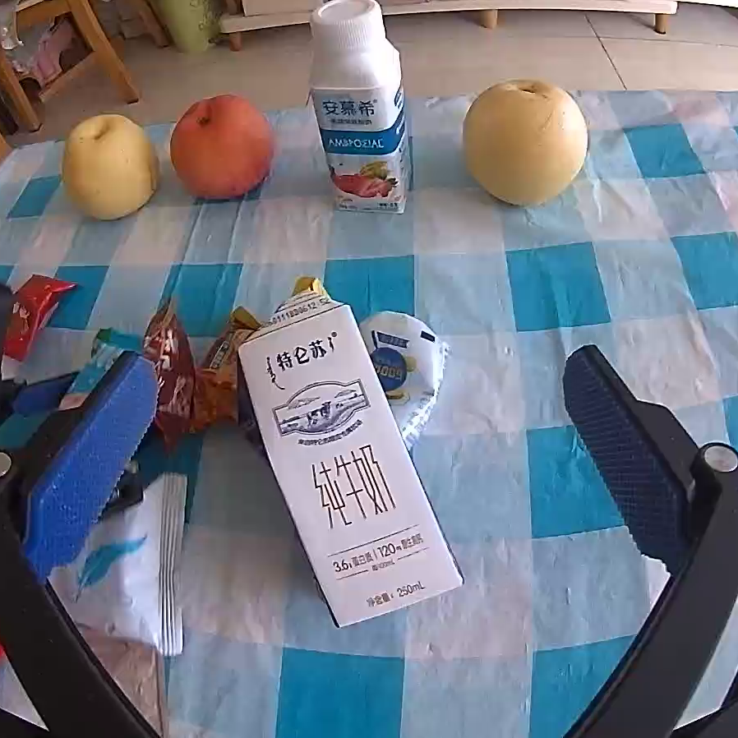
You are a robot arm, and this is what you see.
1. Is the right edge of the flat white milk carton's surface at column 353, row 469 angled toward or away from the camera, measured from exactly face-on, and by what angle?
toward by 4 degrees
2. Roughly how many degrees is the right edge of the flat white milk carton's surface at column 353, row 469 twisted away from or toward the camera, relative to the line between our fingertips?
toward by 3 degrees
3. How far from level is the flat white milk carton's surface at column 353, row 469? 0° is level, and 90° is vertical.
13 degrees
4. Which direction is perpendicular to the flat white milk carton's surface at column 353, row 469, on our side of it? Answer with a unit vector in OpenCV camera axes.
[-0.04, -0.23, -0.97]
